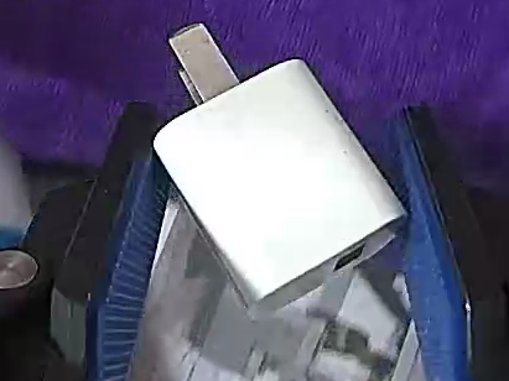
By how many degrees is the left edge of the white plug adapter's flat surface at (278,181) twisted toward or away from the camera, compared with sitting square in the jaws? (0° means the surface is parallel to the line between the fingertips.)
away from the camera by 7 degrees

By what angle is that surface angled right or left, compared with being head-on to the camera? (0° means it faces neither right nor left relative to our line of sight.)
left by 7 degrees

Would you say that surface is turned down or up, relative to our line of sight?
up

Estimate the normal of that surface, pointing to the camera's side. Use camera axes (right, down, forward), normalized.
(-0.14, -0.16, -0.98)

